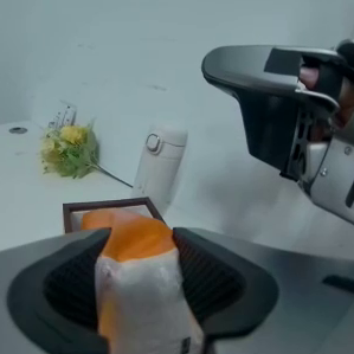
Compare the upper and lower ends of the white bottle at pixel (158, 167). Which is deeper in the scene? lower
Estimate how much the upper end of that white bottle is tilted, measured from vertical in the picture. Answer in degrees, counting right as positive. 17
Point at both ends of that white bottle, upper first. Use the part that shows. (170, 126) and (145, 208)
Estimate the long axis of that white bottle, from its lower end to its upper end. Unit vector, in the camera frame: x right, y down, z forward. x=0.30, y=-0.79, z=-0.54
